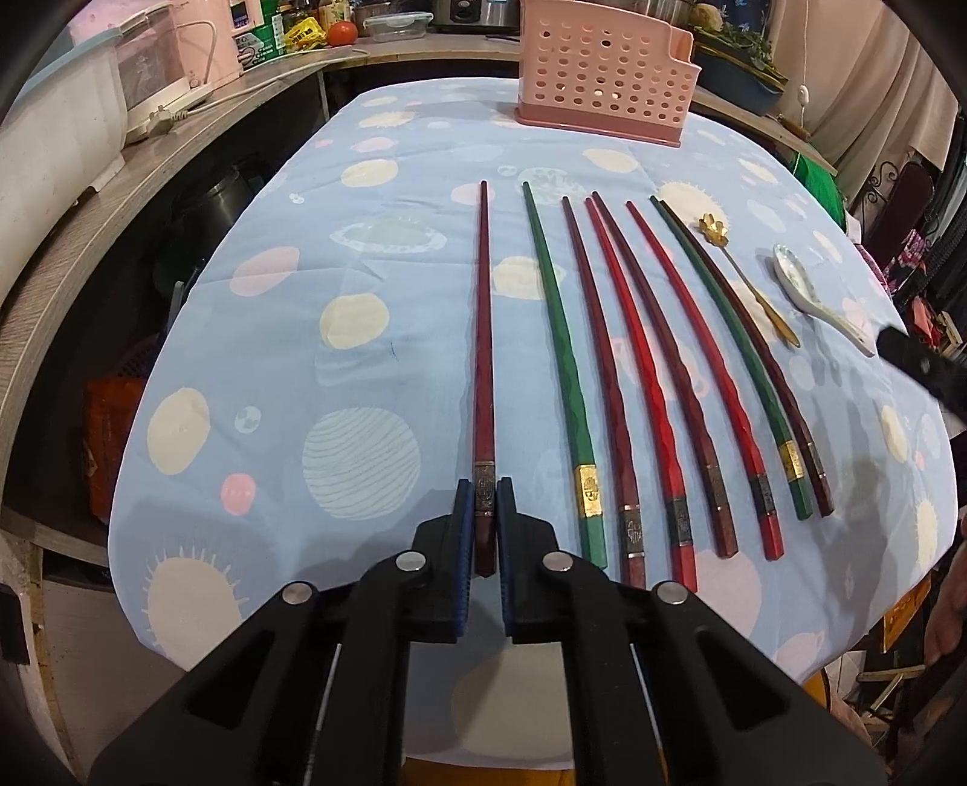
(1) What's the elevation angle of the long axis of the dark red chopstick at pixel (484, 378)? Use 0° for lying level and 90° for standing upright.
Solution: 1°.
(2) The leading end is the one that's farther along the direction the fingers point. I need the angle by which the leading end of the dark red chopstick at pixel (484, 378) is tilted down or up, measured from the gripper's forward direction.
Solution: 45° up.
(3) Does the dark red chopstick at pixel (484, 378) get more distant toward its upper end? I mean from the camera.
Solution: Yes.
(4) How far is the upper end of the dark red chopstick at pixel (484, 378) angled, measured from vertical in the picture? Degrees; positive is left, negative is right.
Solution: 0
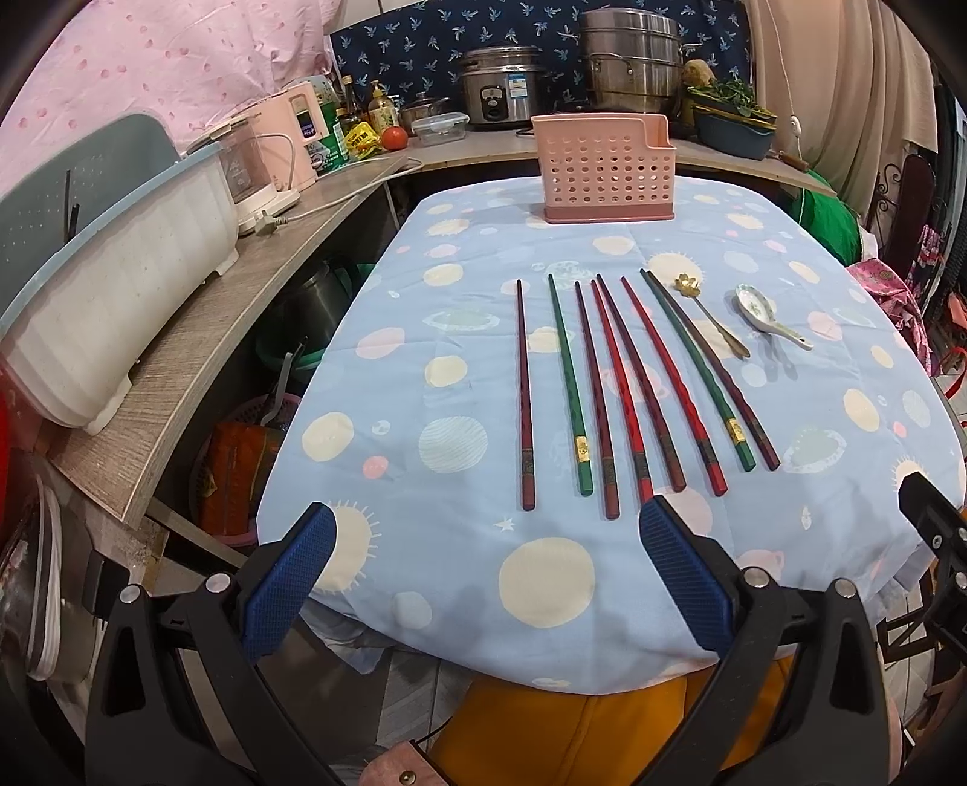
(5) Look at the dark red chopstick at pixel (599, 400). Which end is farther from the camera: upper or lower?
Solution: Upper.
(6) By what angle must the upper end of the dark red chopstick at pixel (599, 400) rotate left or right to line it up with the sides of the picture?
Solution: Turn it 9° right.
